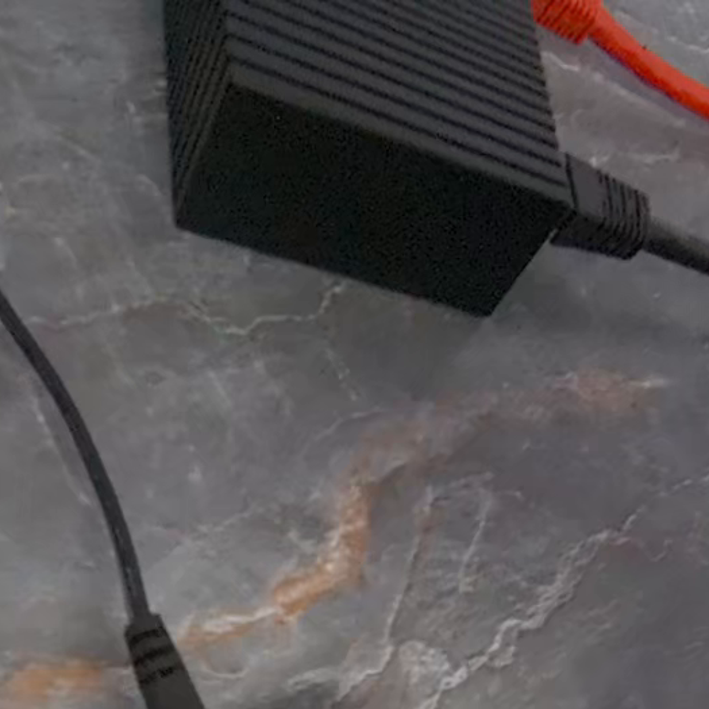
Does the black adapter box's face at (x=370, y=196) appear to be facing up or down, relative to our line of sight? down
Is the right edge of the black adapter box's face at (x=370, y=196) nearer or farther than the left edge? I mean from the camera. farther
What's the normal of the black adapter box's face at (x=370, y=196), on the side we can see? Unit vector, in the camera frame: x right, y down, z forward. [0.13, 0.77, -0.62]
